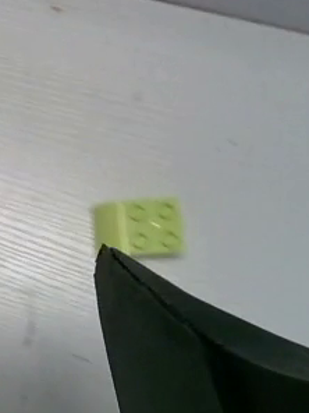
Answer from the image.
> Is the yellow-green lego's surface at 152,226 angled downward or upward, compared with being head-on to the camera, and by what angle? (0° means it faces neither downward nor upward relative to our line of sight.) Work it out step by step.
Normal (right, down, forward): [0.12, -0.12, -0.99]
Result: 5° up.
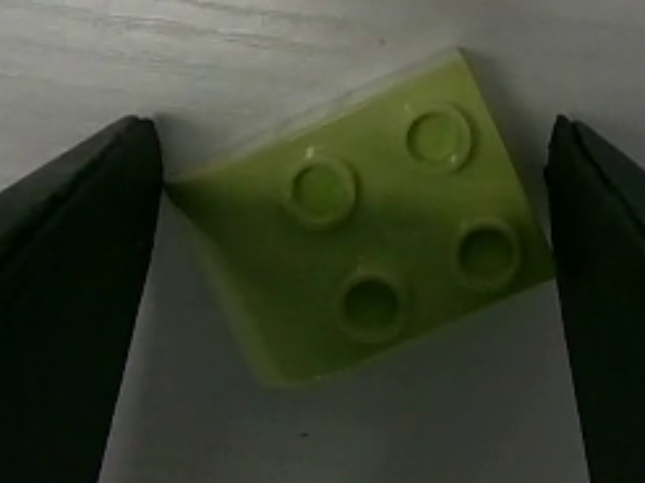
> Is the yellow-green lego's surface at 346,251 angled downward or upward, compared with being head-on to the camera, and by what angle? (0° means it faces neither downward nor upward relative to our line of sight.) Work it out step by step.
Normal (right, down, forward): [-0.13, 0.18, -0.98]
Result: 11° down.
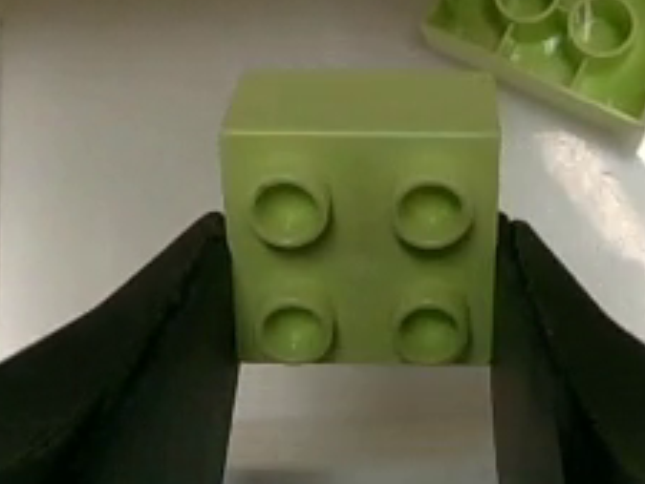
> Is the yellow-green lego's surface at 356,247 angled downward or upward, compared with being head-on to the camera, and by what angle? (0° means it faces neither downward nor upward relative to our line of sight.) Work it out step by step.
Normal (right, down, forward): [-0.06, 0.48, -0.87]
Result: 29° down.
